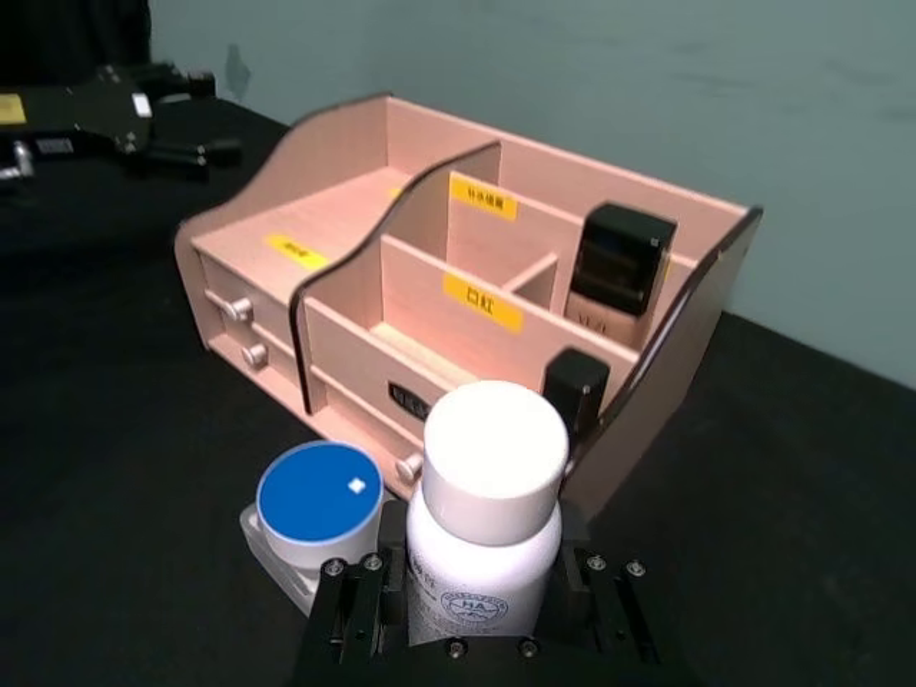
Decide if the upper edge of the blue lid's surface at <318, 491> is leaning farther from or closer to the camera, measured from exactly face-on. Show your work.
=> Normal (right, down, forward): [0.05, -0.75, -0.66]
Result: farther from the camera
